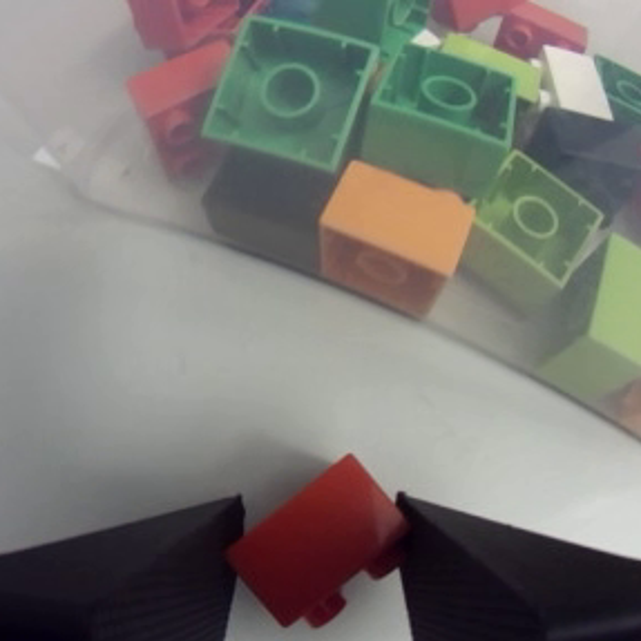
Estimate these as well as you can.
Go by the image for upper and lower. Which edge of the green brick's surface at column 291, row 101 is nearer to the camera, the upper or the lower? Upper
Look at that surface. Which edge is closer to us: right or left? Right
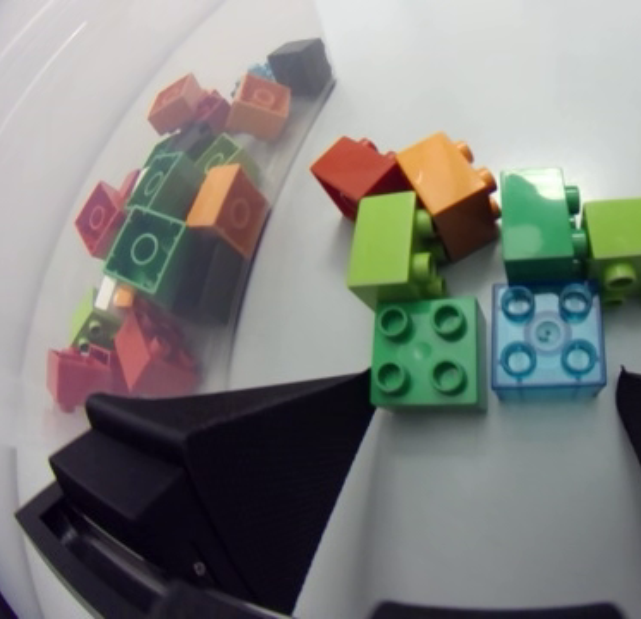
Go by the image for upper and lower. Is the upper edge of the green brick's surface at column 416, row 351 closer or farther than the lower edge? Farther
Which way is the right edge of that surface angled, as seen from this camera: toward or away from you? Toward
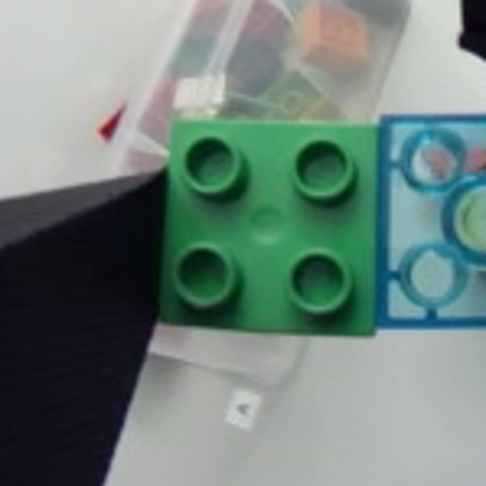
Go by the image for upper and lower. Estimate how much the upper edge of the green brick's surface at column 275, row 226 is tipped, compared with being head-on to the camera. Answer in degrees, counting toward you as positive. 3
